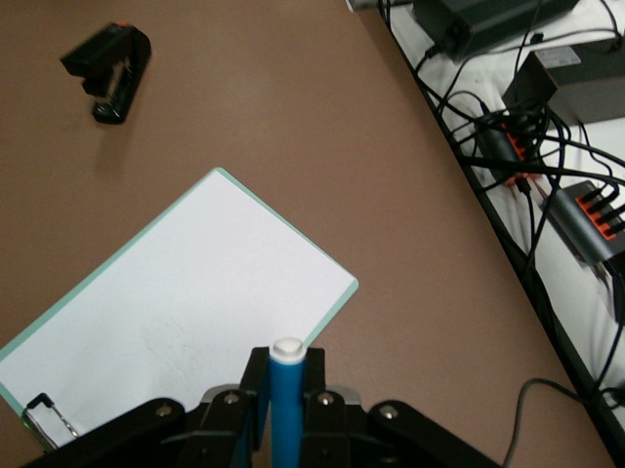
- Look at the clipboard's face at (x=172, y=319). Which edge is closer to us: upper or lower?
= Lower.
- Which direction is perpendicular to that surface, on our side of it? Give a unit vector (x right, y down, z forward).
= (0.05, -0.41, -0.91)
